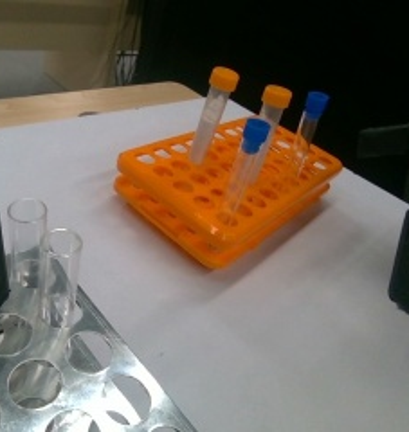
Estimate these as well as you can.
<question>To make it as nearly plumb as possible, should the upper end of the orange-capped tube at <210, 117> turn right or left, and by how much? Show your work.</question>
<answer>Ends: upper <228, 68>; lower <193, 162>
Axis, lower to upper (right, down, forward): (0.31, -0.73, -0.60)
Up: (0.32, -0.76, -0.57)
Result: 0 degrees.</answer>
